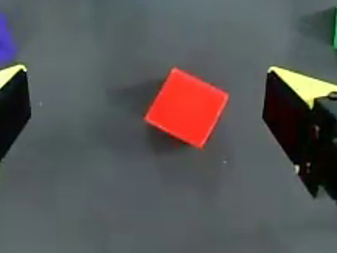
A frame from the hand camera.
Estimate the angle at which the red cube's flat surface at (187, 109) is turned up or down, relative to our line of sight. Up by 3°
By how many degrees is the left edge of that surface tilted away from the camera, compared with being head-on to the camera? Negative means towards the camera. -6
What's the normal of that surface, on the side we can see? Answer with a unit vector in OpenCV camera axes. [0.05, 0.01, -1.00]
